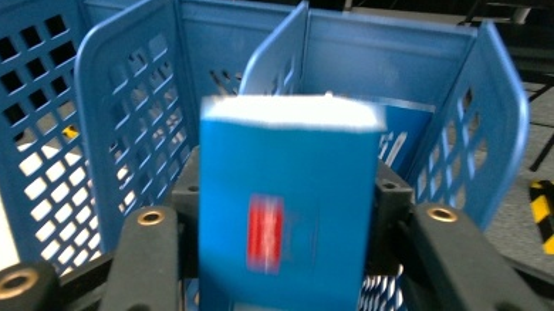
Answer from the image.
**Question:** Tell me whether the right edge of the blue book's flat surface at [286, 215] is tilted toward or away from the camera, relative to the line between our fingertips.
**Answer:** Toward the camera

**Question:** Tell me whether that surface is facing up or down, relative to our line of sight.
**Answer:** Down

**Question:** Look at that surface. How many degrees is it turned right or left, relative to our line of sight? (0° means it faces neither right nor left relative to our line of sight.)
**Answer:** Left by 2°

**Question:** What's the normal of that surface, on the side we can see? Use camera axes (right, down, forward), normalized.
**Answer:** (-0.06, 0.17, -0.98)

